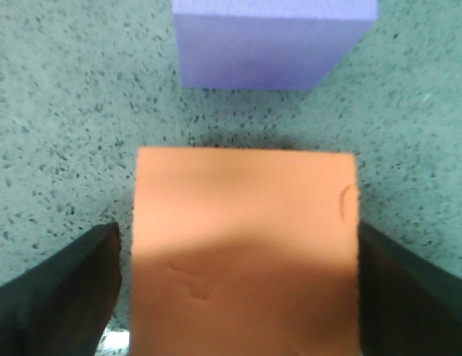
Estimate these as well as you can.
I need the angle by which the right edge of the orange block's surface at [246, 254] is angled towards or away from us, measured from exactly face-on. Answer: away from us by 7 degrees
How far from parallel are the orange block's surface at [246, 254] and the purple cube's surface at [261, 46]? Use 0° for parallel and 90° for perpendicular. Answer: 89 degrees
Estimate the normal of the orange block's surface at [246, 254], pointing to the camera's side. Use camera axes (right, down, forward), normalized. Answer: x=0.08, y=-0.13, z=-0.99
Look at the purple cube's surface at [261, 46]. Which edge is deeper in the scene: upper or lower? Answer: the lower edge
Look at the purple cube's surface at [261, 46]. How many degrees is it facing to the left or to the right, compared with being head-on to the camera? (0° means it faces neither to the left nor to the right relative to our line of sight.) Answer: to the right by 4 degrees
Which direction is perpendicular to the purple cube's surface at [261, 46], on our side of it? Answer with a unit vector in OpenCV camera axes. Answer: x=0.01, y=0.99, z=-0.11
